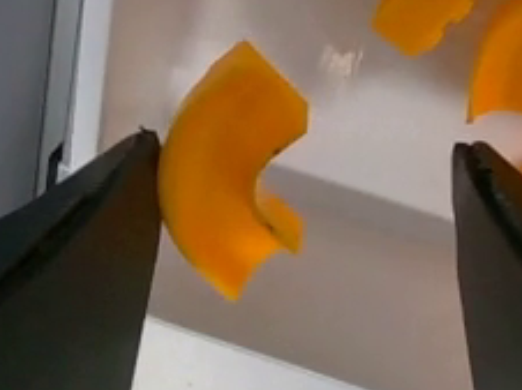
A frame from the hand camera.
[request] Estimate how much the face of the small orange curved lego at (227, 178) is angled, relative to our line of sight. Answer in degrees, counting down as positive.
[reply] 18
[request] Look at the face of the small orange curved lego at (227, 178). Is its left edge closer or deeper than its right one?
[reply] closer
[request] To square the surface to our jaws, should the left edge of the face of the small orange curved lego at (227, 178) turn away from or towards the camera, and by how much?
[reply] turn it away from the camera by 17 degrees
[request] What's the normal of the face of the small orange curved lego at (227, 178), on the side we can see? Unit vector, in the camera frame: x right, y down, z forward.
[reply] x=0.20, y=0.32, z=-0.93
